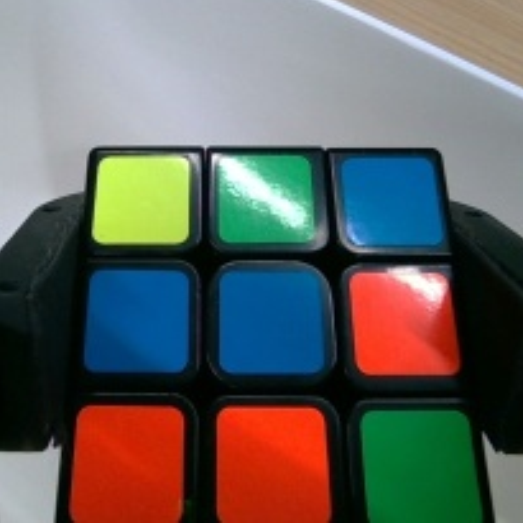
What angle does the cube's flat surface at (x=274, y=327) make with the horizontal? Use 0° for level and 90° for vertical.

4 degrees

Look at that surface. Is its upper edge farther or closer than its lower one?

farther

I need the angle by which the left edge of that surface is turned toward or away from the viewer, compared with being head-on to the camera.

toward the viewer by 5 degrees

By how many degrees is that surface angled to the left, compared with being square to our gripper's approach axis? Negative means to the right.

2

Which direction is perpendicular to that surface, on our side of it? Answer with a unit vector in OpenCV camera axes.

[0.07, -0.31, -0.95]

